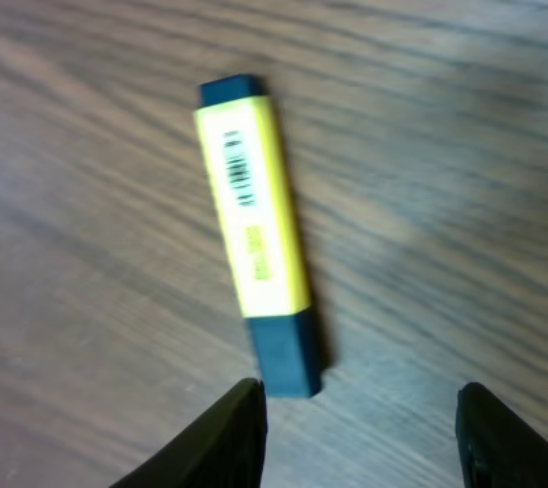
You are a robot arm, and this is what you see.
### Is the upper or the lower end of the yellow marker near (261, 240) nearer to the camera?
upper

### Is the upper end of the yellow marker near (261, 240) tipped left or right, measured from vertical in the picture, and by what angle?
13 degrees left

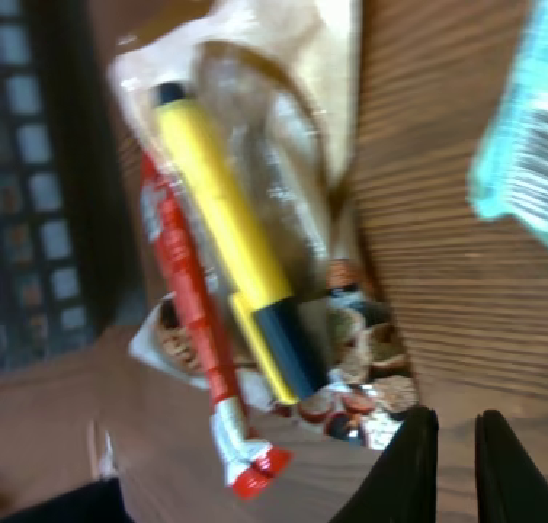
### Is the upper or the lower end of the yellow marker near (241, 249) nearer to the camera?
lower

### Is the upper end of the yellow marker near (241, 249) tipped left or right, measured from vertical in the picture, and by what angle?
23 degrees left

